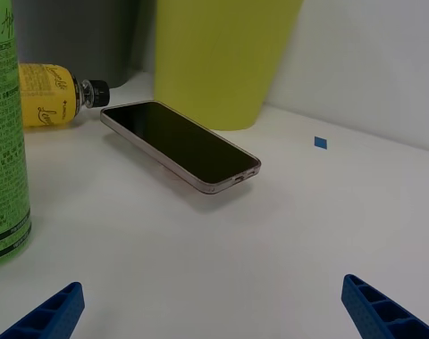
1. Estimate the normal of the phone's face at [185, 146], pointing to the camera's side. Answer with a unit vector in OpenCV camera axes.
[0.21, -0.84, -0.50]
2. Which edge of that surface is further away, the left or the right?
the right edge
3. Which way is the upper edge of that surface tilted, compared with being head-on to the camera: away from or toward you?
away from me
